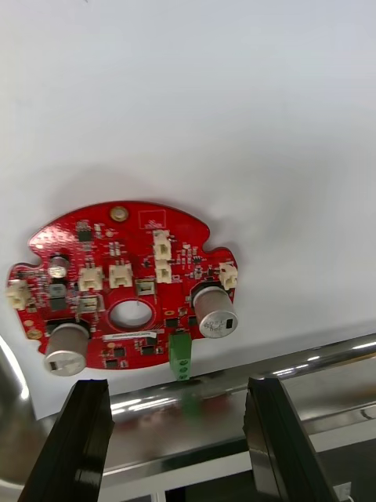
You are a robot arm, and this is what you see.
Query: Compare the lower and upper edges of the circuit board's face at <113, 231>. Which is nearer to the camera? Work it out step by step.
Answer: Normal (right, down, forward): [0.18, 0.55, -0.82]
Result: upper
